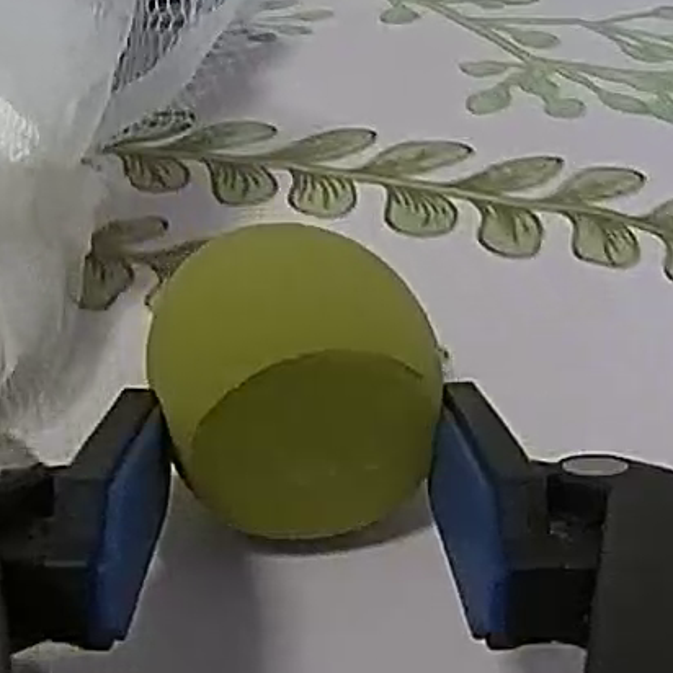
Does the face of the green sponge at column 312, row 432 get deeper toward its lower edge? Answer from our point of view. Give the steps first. Normal (right, down, forward): (0.13, 0.62, -0.78)
Result: Yes.
